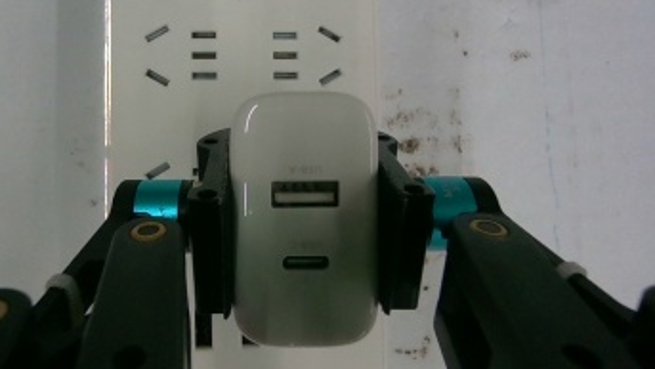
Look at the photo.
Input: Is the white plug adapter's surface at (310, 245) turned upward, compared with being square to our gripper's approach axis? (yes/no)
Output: yes
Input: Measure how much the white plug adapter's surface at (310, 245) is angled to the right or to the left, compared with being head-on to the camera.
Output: right by 8 deg
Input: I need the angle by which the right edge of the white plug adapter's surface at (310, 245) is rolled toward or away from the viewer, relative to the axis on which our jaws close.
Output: toward by 1 deg
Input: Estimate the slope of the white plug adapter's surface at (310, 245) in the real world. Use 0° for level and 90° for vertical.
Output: 6 deg
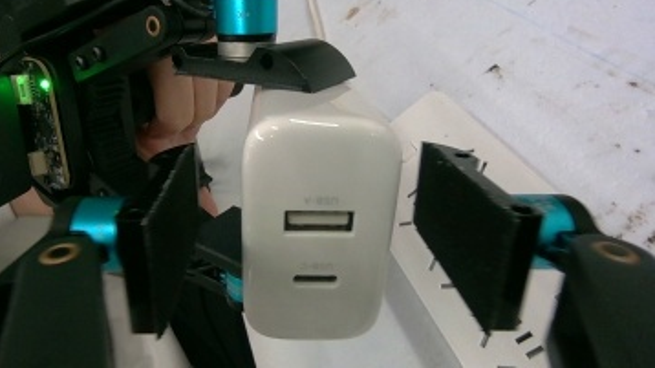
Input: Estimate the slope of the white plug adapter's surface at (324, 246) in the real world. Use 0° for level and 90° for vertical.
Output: 60 deg
